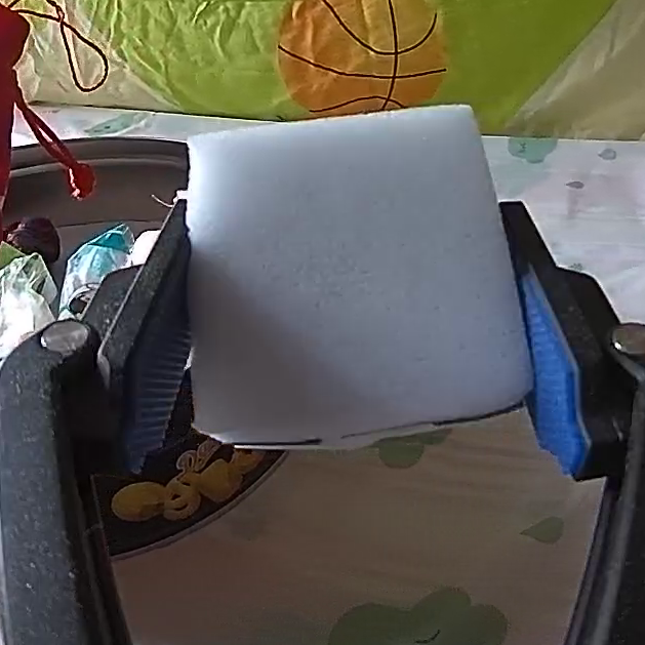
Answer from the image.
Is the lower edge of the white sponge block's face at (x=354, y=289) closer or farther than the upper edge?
Closer
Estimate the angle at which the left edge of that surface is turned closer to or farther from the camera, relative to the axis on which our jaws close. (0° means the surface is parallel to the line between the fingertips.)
5 degrees farther
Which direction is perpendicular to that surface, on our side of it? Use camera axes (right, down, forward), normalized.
(-0.12, -0.22, -0.97)
